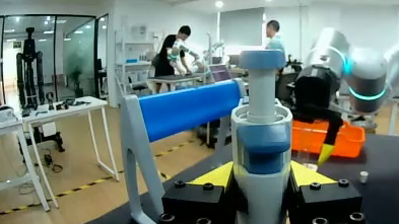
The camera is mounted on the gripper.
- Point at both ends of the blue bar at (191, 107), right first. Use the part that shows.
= (240, 94) and (143, 121)
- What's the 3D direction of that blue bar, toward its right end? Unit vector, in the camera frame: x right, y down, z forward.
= (0.69, -0.22, 0.69)
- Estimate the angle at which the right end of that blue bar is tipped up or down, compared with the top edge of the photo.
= 16 degrees up
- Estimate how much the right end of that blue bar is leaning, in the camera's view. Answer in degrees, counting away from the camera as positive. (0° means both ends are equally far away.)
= 45
